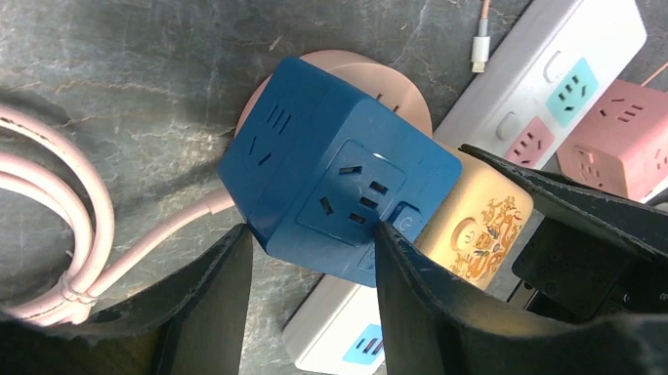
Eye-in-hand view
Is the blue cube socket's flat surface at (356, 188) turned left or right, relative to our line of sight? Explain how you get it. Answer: Normal (right, down, forward): x=0.46, y=0.43, z=-0.78
Result: Right.
